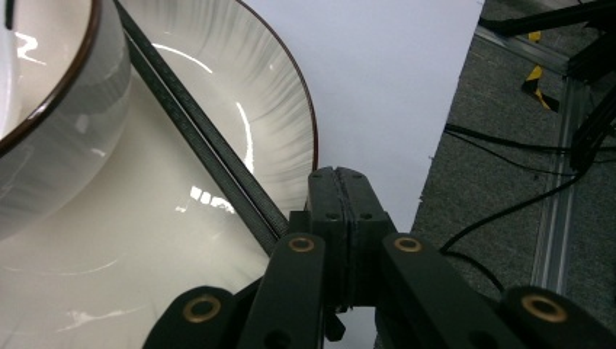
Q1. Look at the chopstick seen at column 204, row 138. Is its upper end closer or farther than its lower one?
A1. farther

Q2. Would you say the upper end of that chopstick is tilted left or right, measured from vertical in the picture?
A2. left

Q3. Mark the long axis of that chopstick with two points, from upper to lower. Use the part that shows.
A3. column 107, row 4 and column 282, row 244

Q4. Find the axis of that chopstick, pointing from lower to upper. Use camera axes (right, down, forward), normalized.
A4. [-0.61, -0.77, 0.17]

